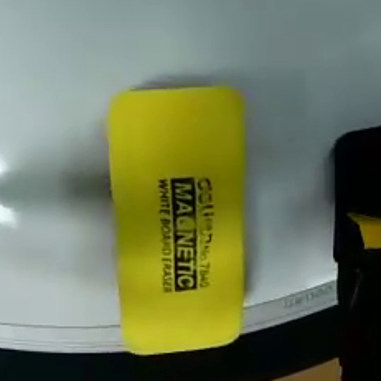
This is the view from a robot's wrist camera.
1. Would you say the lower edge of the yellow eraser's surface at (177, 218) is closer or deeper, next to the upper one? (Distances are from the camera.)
Deeper
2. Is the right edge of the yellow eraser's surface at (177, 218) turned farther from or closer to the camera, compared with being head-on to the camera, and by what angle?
7 deg farther from the camera
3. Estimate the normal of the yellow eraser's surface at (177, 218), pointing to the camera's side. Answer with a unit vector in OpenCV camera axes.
(0.15, 0.20, -0.97)
